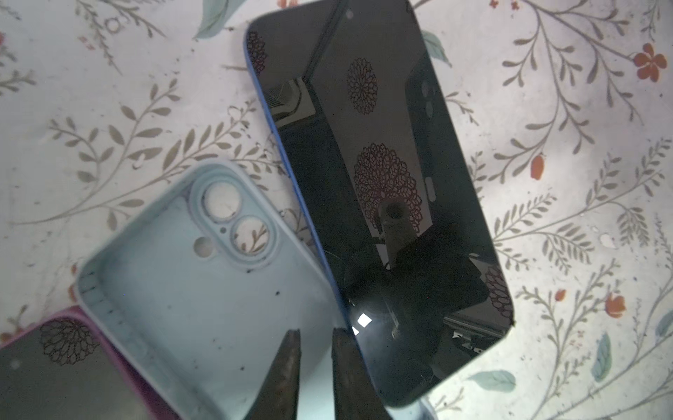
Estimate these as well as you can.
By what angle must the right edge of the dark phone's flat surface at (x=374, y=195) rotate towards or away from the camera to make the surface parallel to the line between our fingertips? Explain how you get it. Normal (right, down, forward): (0.06, 0.01, -1.00)
Line between the fingertips: (1.00, 0.00, 0.09)
Result: Turn it 2 deg away from the camera.
